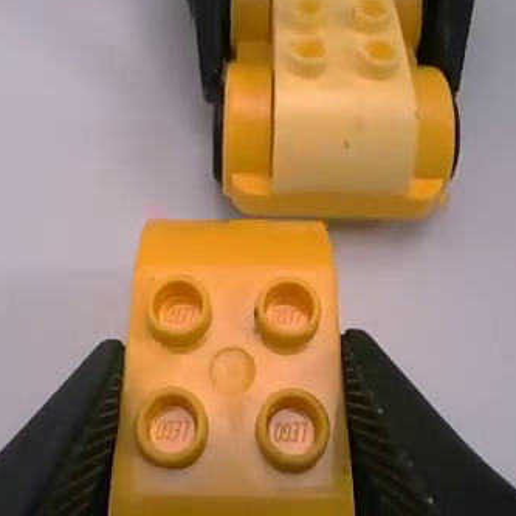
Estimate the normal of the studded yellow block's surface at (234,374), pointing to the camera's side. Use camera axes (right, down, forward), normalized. x=0.05, y=-0.42, z=-0.91
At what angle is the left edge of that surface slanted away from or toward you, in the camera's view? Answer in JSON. {"direction": "toward", "degrees": 1}
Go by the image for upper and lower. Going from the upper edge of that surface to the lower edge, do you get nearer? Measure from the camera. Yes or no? yes
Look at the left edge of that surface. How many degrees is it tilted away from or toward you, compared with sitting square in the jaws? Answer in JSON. {"direction": "toward", "degrees": 1}
